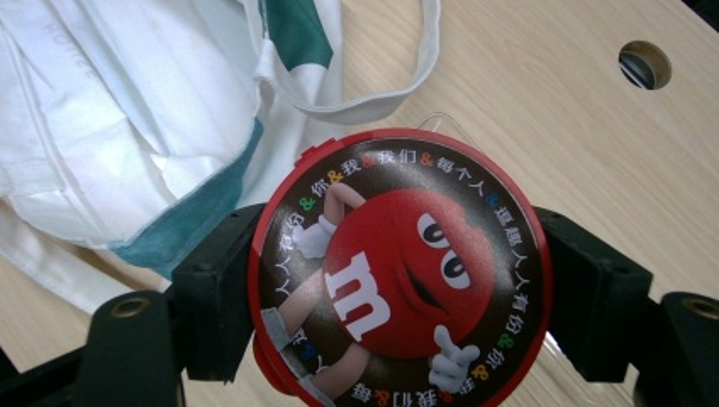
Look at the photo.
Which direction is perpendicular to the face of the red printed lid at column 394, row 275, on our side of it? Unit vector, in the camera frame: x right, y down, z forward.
[0.01, -0.08, -1.00]
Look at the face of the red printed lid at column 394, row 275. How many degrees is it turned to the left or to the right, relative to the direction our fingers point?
0°
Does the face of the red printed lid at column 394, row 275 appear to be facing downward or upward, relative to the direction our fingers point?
Up
